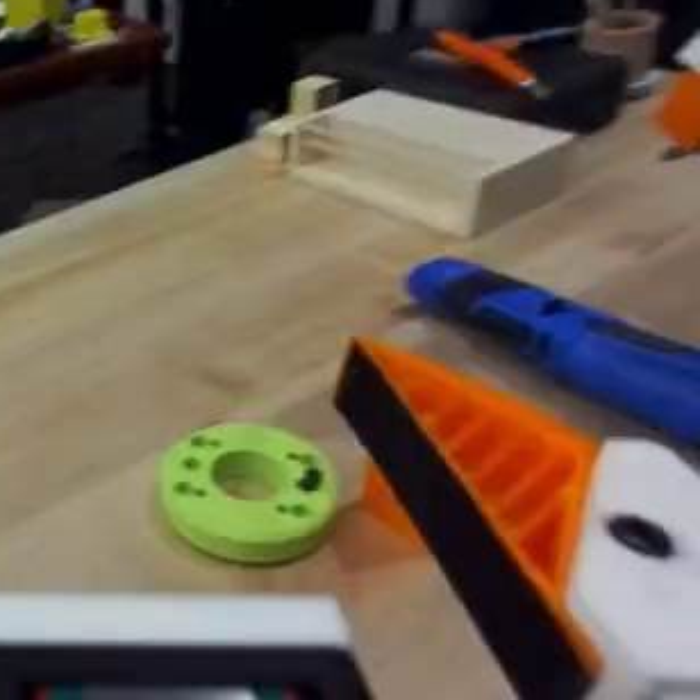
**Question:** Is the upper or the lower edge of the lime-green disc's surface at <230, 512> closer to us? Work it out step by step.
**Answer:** Normal (right, down, forward): [0.09, -0.82, -0.57]
Result: lower

